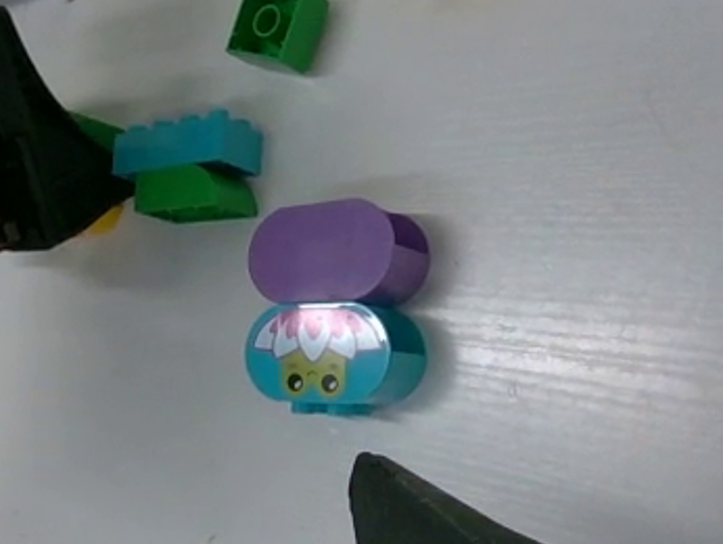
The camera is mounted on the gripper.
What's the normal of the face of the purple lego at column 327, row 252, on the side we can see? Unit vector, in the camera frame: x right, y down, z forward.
[-0.46, -0.13, -0.88]
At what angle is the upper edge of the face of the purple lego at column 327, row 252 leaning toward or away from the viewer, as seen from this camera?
away by 10 deg
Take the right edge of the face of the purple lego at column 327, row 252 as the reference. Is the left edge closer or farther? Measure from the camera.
farther
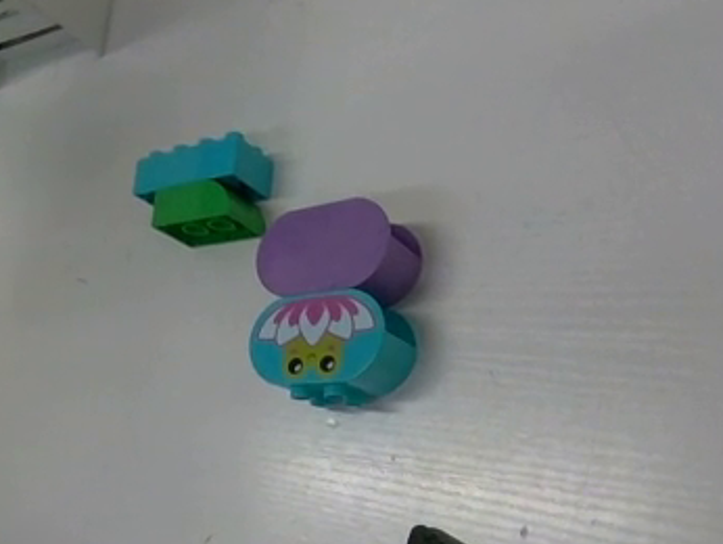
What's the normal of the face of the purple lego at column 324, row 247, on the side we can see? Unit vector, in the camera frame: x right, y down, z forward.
[-0.45, -0.33, -0.83]
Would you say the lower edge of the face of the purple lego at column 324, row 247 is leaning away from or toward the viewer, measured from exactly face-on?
toward
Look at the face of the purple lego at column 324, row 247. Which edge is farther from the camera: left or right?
left
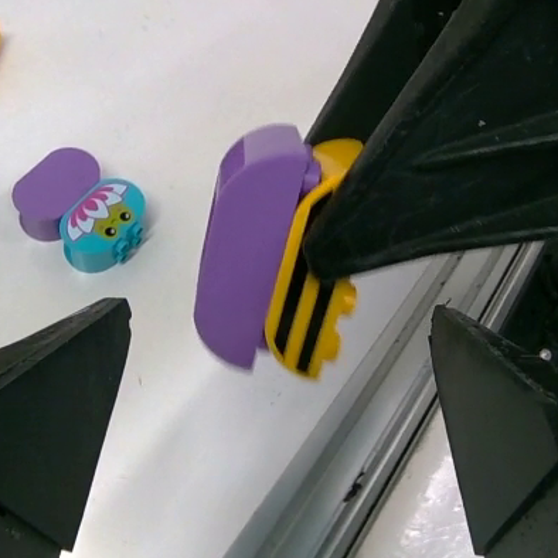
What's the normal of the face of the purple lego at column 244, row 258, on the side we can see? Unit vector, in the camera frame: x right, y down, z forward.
[0.02, 0.45, -0.89]
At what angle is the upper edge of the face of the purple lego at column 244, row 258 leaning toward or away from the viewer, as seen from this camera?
toward by 25 deg
